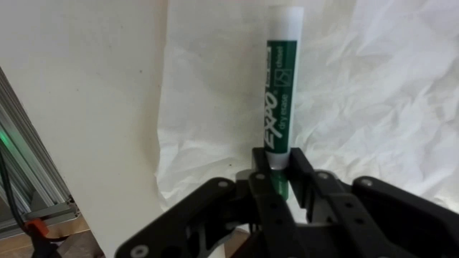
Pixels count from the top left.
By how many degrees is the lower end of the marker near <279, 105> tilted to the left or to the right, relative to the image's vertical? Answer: 3 degrees left.
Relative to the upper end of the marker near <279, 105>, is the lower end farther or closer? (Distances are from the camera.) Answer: Farther.
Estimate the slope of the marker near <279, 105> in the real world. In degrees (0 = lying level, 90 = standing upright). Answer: 3 degrees.
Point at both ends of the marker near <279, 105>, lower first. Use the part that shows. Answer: <275, 198> and <284, 5>
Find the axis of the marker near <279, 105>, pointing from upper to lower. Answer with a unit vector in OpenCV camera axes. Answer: x=0.03, y=0.91, z=0.41
